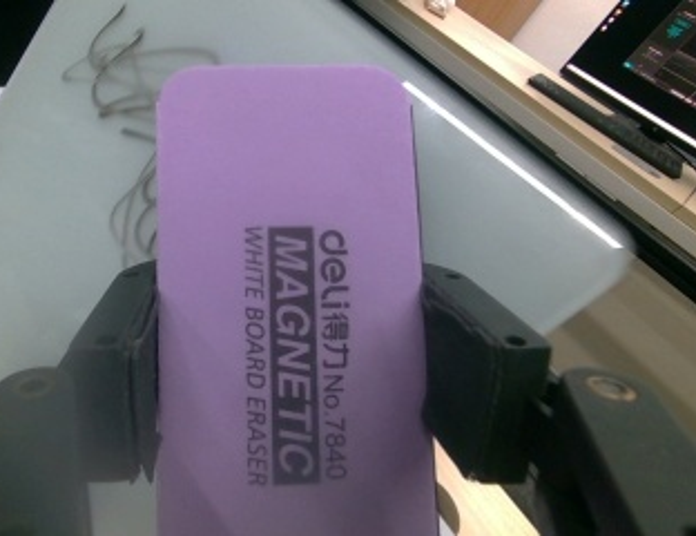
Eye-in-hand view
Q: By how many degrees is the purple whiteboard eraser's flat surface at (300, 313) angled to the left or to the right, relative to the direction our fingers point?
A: 2 degrees to the left
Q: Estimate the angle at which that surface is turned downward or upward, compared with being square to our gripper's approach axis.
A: 23 degrees upward
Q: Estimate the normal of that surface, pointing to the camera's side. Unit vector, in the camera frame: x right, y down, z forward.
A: (0.18, -0.09, -0.98)
